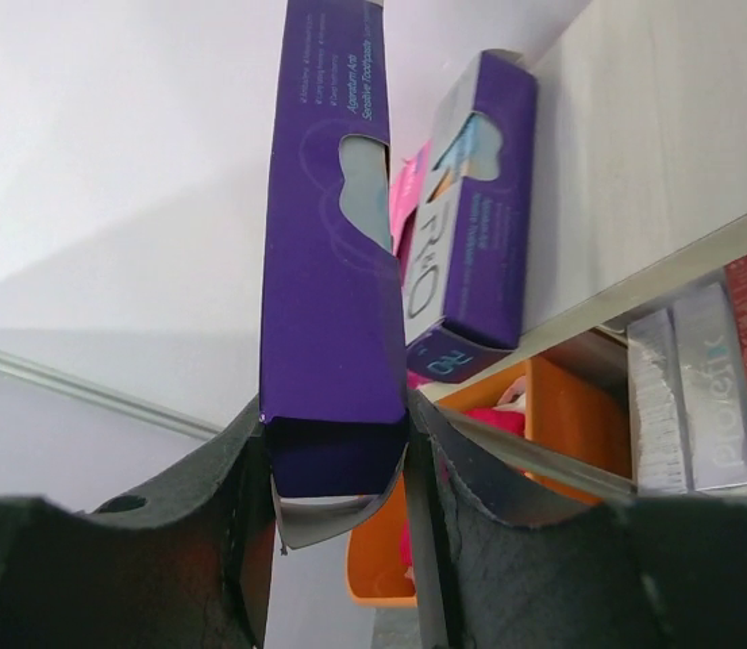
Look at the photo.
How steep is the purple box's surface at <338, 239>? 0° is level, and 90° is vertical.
75°
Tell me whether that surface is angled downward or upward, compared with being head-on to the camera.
up
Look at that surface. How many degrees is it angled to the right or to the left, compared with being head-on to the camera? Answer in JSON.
{"direction": "right", "degrees": 11}
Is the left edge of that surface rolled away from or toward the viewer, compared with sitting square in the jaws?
toward
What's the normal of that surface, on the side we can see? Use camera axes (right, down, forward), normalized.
x=0.20, y=-0.49, z=-0.85
